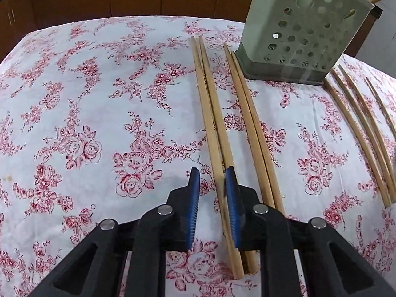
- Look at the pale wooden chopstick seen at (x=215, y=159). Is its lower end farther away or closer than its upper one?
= Closer
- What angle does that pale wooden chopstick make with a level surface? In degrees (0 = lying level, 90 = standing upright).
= 0 degrees
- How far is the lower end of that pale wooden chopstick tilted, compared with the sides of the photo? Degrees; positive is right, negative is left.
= 10
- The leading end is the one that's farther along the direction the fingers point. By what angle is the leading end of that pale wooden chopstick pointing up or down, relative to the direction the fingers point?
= 40 degrees up
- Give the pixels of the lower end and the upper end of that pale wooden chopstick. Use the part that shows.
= (x=237, y=279) and (x=193, y=36)
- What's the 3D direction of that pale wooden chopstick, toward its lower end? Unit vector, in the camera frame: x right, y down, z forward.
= x=0.12, y=0.87, z=-0.47
